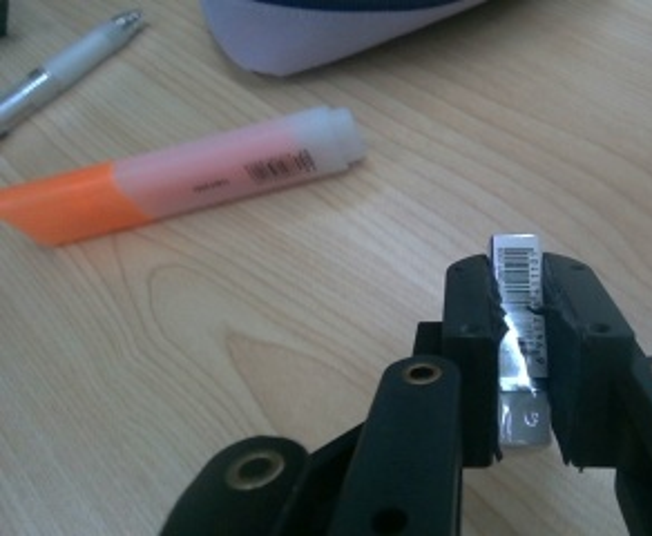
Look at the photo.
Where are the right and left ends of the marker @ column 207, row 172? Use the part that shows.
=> column 361, row 130 and column 5, row 225
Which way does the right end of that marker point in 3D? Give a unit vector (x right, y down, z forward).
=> (0.94, -0.27, -0.22)
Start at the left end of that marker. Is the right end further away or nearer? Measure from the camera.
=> nearer
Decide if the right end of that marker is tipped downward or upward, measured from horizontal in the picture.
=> up
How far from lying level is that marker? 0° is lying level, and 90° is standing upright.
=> 1 degree
